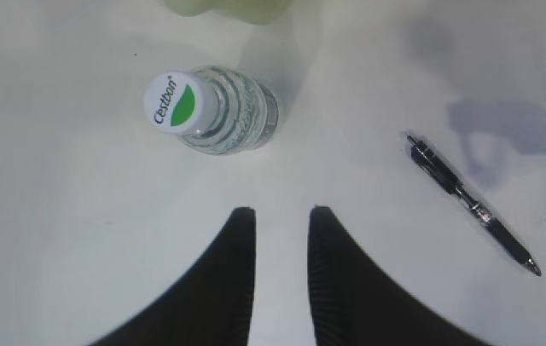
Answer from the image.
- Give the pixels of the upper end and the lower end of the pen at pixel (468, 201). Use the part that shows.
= (406, 137) and (540, 275)
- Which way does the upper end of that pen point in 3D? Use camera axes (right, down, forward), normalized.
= x=-0.67, y=-0.74, z=0.03
